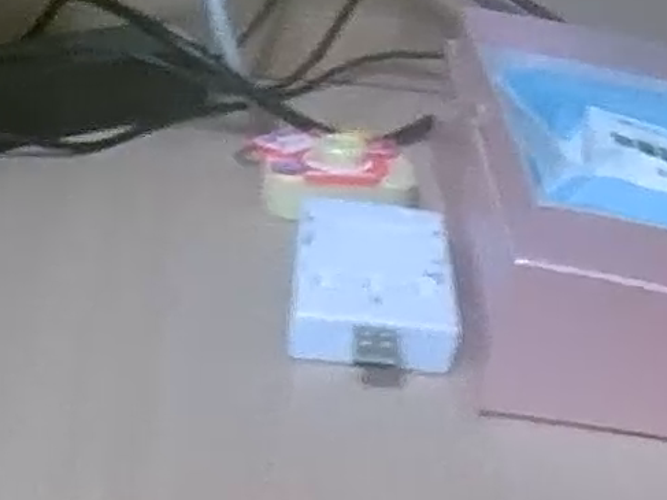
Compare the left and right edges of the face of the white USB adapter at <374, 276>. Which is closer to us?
Left.

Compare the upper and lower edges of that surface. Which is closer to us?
Lower.

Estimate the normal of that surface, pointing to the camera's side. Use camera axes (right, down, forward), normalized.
(0.11, -0.86, -0.49)

